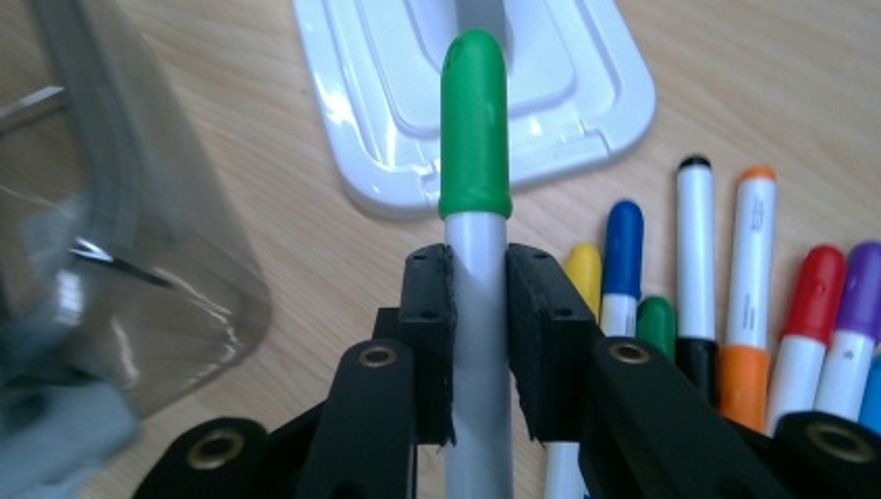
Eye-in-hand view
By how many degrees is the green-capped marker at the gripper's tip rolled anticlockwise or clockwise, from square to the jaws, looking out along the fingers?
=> 0 degrees
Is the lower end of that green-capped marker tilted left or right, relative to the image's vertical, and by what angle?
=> Right by 1 degree
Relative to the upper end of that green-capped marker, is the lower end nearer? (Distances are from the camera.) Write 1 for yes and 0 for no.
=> 1
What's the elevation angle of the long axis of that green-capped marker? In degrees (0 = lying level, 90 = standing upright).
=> 7 degrees
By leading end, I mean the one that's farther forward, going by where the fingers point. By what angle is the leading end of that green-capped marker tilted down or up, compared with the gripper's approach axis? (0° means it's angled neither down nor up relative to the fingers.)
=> Up by 61 degrees
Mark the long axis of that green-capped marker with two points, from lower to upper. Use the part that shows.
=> <477, 218> and <473, 30>
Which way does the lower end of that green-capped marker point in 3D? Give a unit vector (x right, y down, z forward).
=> x=0.00, y=0.98, z=-0.19
